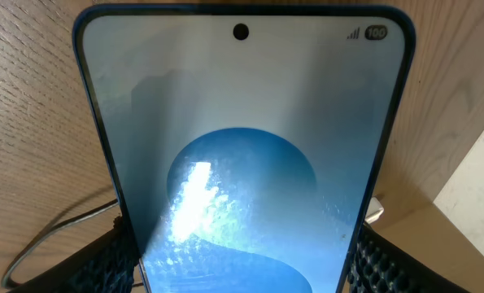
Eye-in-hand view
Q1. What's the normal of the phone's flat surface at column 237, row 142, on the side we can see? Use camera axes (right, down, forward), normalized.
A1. [-0.03, 0.45, -0.89]

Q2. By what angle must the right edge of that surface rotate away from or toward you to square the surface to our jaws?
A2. turn it away from me by 1 degree

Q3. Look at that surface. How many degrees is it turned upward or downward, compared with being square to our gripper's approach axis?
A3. down by 1 degree

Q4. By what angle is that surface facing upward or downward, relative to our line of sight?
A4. down by 26 degrees

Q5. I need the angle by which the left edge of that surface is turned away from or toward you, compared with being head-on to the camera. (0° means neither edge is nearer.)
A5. away by 3 degrees

